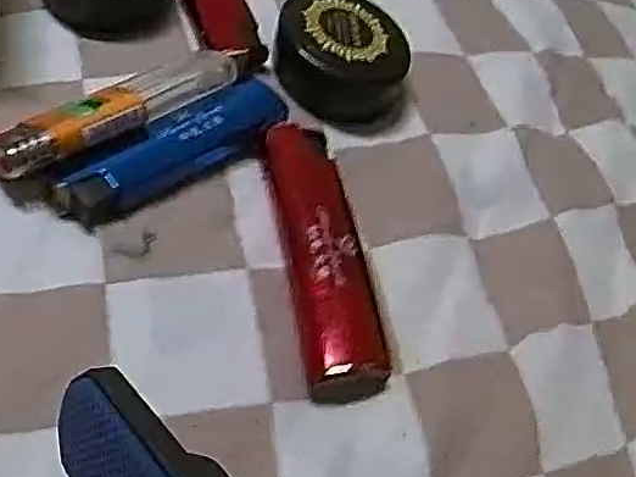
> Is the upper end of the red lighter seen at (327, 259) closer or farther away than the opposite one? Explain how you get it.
Ends: upper (287, 121); lower (355, 400)
Axis, lower to upper (right, down, forward): [-0.24, -0.80, 0.55]
Result: Farther away
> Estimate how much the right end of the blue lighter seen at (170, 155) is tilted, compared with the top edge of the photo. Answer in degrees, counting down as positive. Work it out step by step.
Ends: right (280, 93); left (56, 214)
Result: -29
